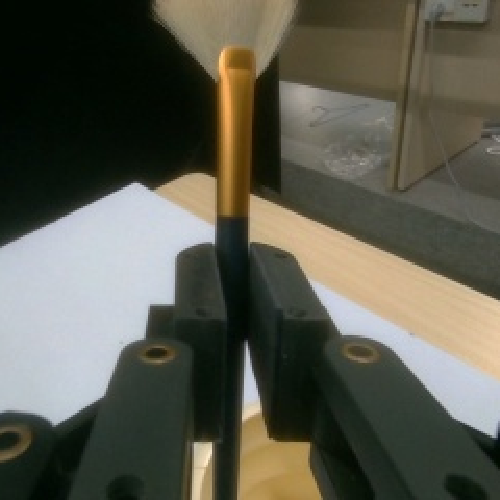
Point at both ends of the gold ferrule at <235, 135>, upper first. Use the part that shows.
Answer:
<239, 48> and <231, 215>
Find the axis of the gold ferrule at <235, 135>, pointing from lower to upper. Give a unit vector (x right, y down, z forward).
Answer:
[0.05, -0.98, -0.20]
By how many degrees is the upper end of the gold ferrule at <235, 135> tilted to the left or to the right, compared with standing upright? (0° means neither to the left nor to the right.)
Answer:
9° to the right.
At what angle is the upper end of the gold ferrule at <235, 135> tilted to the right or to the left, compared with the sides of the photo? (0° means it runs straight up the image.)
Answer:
2° to the right.
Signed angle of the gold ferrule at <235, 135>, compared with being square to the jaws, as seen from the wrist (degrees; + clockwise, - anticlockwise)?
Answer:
1
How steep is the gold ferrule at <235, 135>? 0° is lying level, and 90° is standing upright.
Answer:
63°.
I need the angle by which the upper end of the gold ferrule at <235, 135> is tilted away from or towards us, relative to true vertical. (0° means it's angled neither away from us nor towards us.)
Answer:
26° away from us.
